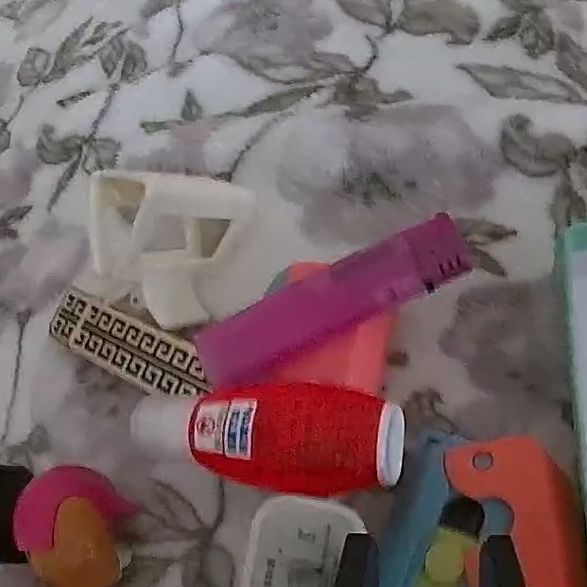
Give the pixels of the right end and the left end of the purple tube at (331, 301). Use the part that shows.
(463, 238) and (202, 369)
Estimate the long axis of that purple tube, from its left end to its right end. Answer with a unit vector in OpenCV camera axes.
(0.89, -0.45, -0.12)
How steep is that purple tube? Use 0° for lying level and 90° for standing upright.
1°
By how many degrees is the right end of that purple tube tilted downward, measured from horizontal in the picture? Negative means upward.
-27
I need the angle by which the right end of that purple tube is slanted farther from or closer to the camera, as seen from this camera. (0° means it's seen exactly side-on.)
closer by 4°
